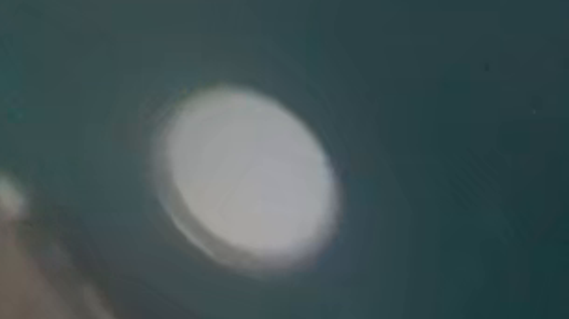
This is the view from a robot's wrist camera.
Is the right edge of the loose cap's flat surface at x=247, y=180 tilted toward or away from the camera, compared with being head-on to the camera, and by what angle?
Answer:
10 deg away from the camera
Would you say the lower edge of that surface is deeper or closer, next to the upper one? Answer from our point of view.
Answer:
closer
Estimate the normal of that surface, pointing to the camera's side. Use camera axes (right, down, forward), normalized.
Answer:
[0.19, -0.20, -0.96]
